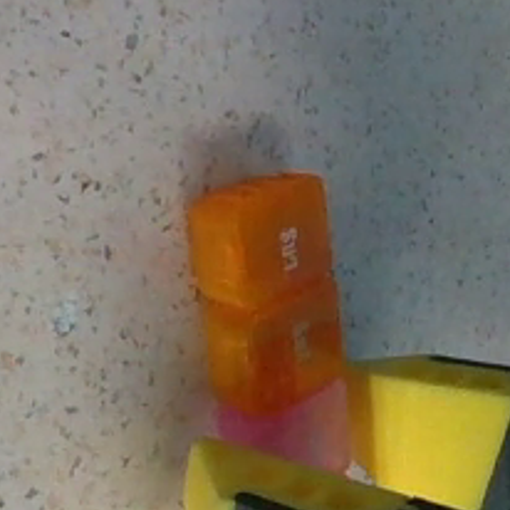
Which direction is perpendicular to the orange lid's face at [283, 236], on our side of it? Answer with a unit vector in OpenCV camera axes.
x=0.76, y=0.11, z=-0.64
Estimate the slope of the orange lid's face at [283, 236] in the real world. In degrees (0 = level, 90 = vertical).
1 deg
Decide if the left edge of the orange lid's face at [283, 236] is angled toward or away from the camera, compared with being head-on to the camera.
toward
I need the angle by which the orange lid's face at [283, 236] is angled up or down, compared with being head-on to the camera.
down by 9 deg
